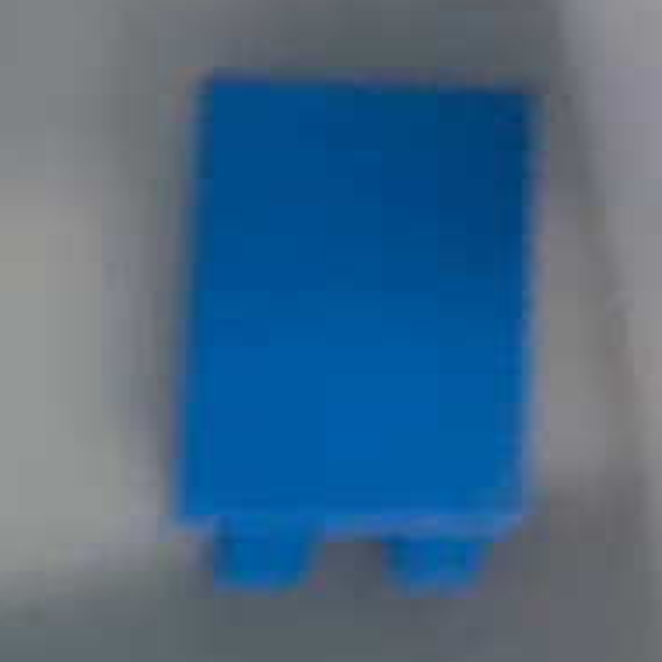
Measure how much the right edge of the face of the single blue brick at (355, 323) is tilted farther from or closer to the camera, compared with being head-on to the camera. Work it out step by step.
Normal (right, down, forward): x=0.00, y=-0.03, z=-1.00
Result: 0°
